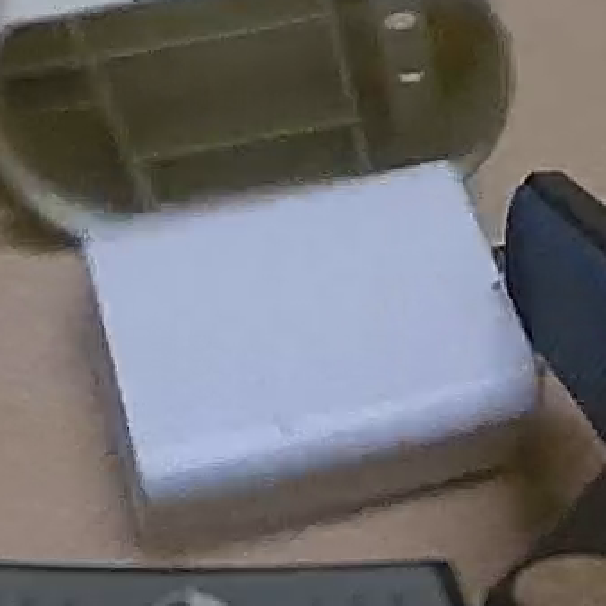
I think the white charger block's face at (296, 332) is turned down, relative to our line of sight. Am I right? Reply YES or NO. NO
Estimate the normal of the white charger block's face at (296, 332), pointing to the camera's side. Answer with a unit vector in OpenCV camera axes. (0.03, -0.42, -0.90)
